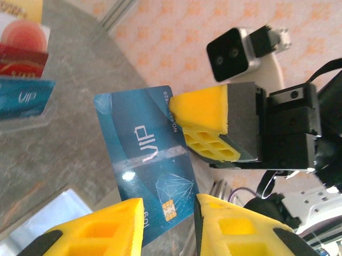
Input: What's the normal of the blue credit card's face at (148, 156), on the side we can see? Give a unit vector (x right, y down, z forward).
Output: x=0.59, y=-0.14, z=-0.80
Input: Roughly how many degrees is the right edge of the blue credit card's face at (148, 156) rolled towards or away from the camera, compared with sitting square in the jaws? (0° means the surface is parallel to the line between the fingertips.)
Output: 37 deg away
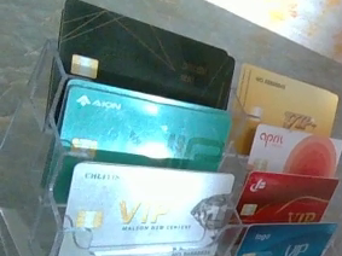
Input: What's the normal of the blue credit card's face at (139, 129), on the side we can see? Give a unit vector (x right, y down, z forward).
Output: x=0.46, y=0.25, z=-0.85
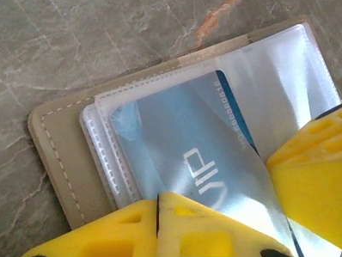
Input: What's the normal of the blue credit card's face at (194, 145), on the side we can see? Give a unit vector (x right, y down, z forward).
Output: x=0.55, y=-0.22, z=-0.81
